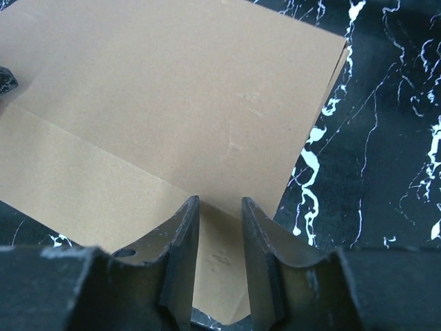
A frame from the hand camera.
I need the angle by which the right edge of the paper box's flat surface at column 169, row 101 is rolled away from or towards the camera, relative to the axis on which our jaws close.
3 deg away from the camera
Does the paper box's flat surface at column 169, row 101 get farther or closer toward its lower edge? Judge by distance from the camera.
Closer
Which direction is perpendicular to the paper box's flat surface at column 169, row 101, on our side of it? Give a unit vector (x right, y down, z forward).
(0.04, -0.37, -0.93)
